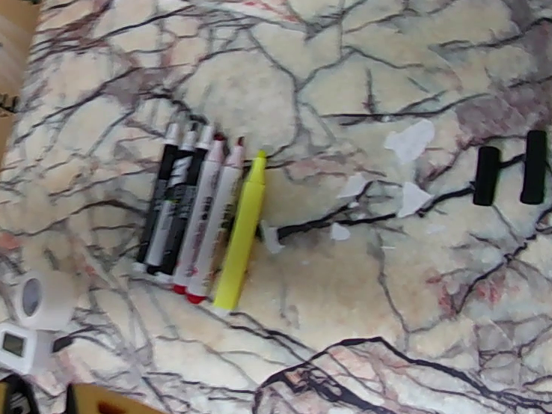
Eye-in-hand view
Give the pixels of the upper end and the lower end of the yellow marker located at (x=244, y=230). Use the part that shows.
(x=261, y=150) and (x=222, y=309)

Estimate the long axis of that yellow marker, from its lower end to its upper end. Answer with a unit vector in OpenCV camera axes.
x=0.21, y=-0.98, z=0.04

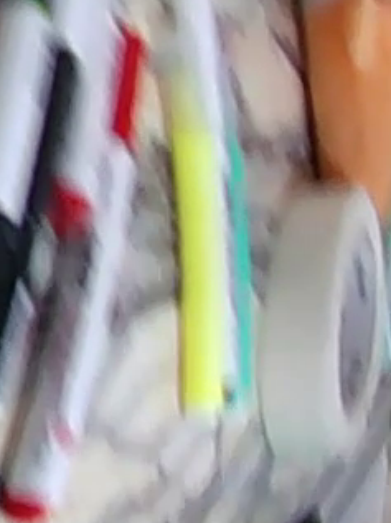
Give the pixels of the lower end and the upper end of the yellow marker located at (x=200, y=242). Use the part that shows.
(x=202, y=416) and (x=183, y=68)

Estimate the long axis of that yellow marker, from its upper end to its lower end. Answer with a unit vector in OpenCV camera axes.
x=0.08, y=0.98, z=0.17

